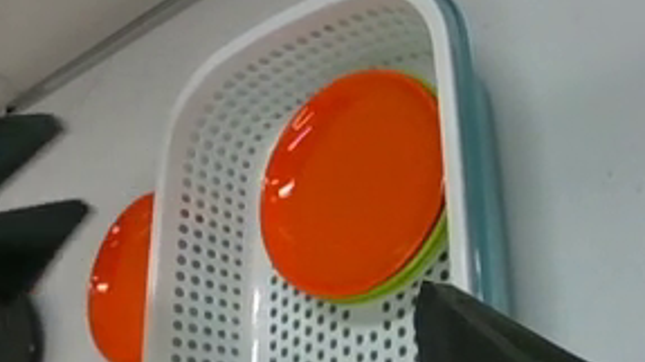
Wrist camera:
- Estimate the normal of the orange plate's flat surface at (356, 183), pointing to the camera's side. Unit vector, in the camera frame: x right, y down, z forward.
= x=-0.61, y=-0.29, z=-0.73
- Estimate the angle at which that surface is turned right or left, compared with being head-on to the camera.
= left by 38 degrees
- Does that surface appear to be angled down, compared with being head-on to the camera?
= no
